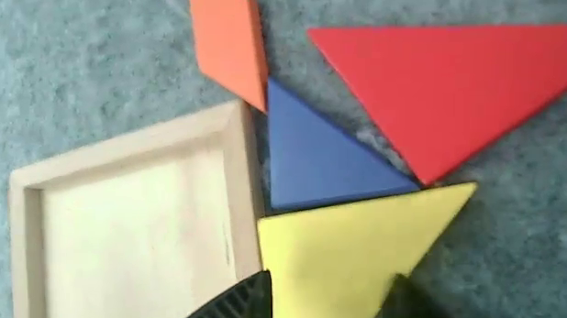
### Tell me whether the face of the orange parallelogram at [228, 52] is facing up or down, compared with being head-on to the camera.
up

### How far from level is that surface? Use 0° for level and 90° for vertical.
4°

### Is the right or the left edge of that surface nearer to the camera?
the right edge

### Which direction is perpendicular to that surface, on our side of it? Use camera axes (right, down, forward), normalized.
[-0.47, -0.22, -0.86]

